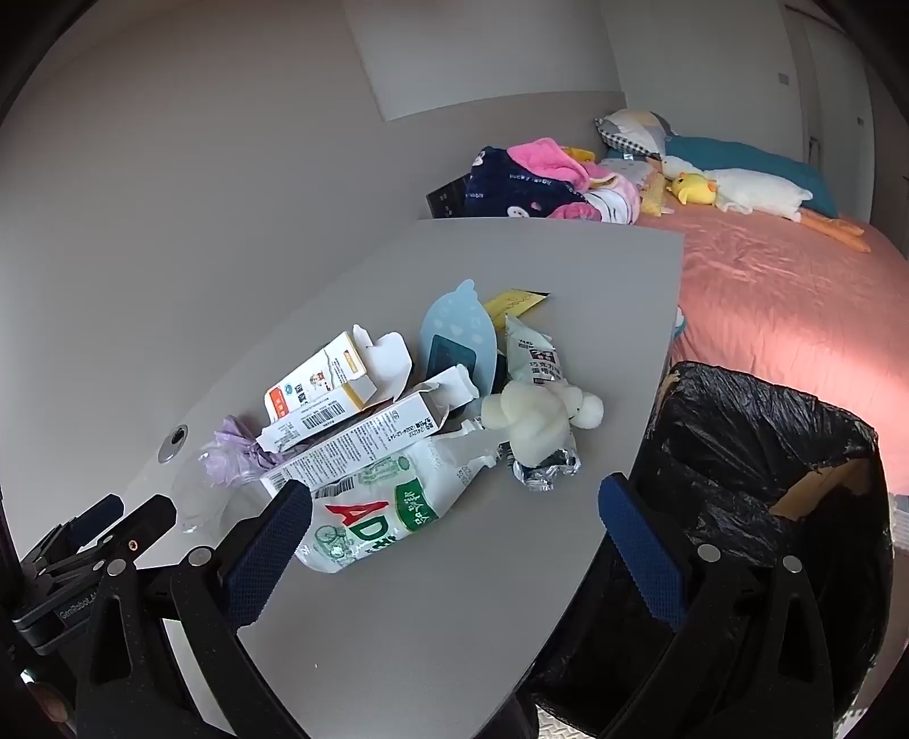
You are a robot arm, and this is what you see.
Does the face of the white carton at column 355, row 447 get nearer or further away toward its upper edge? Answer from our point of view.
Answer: Nearer
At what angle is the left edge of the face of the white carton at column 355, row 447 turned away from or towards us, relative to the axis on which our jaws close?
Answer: 3 deg away
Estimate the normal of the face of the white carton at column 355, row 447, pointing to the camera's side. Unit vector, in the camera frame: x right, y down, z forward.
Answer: [-0.04, 0.09, -0.99]
